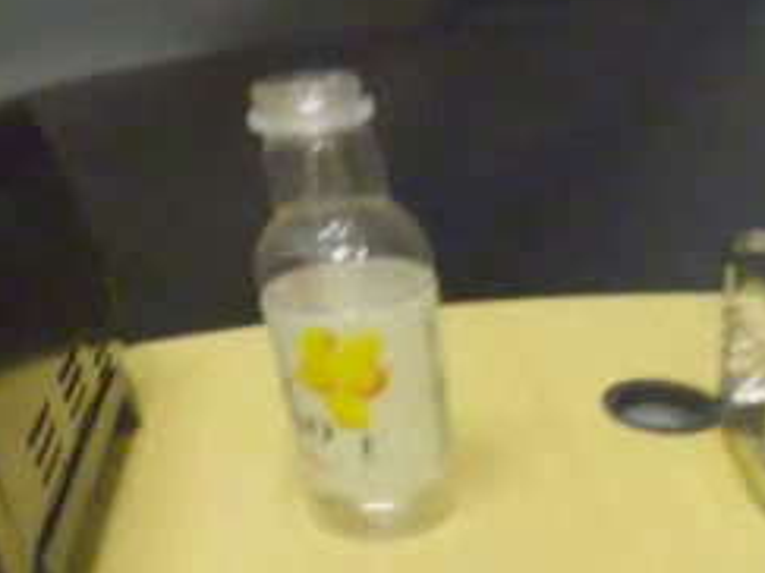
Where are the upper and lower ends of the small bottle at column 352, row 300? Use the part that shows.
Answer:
column 308, row 74 and column 385, row 532
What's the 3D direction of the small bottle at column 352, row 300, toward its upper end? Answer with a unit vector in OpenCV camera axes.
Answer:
(-0.11, -0.99, -0.13)
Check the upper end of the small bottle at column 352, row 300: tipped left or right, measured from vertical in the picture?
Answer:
Left.
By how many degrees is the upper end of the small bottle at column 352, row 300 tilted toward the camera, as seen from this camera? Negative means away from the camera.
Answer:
9
